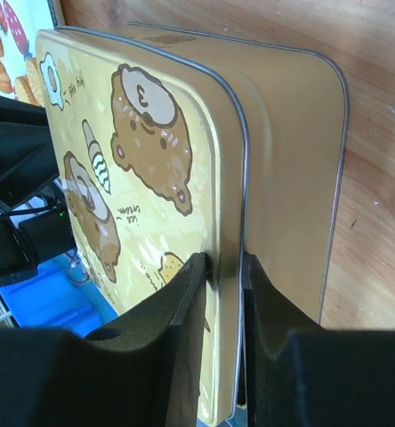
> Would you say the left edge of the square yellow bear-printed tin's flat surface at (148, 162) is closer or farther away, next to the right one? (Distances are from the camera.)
Farther away
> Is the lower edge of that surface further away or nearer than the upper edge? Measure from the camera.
Further away
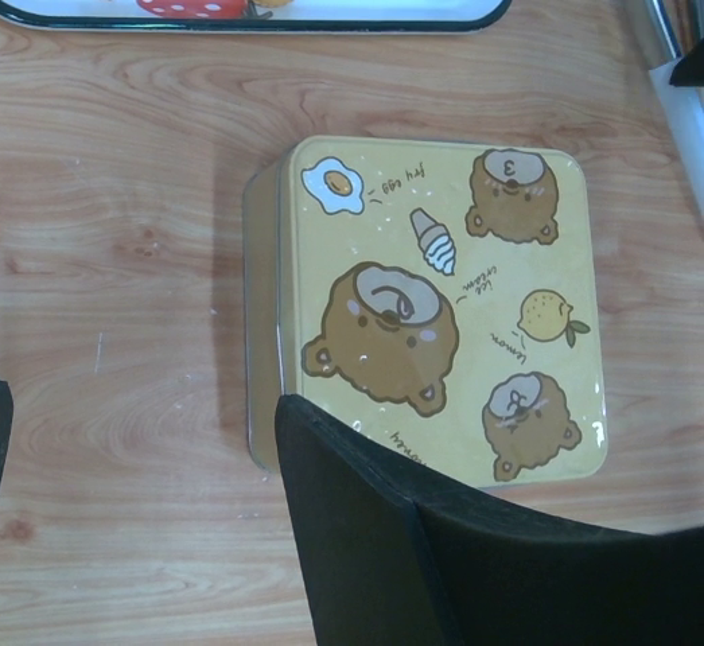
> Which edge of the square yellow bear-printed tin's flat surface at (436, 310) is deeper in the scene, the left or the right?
The right edge
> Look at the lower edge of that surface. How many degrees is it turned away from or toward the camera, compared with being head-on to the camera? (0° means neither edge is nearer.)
Toward the camera by 7 degrees
